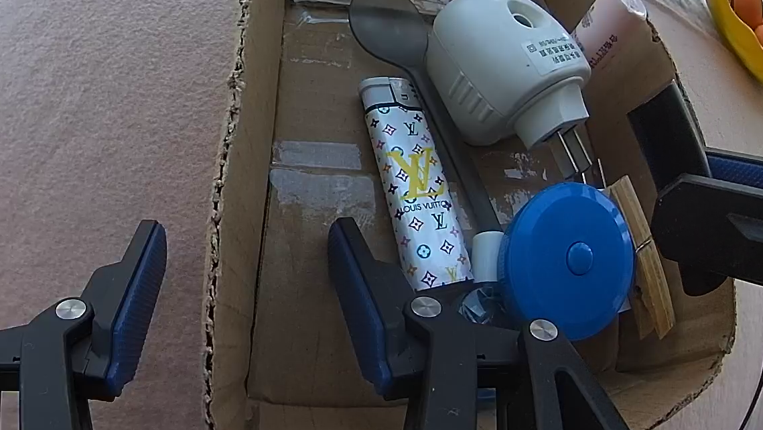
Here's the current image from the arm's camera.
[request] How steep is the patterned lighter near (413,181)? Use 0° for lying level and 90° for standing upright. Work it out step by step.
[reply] Ends: upper (378,74); lower (441,288)
Axis, lower to upper (right, down, forward): x=-0.23, y=-0.91, z=0.35
Up: x=0.30, y=-0.31, z=-0.90
Result: 6 degrees.
